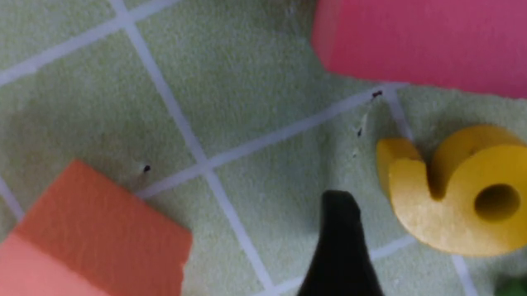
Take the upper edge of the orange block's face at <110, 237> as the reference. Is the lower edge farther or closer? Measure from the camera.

Closer.

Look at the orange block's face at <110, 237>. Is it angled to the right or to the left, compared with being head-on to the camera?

To the right.

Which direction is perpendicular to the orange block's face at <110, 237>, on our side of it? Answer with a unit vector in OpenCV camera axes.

x=0.64, y=-0.71, z=-0.29

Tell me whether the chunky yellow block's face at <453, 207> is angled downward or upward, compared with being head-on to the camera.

Downward.

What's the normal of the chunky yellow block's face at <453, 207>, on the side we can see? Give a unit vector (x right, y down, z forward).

x=-0.02, y=0.33, z=-0.94

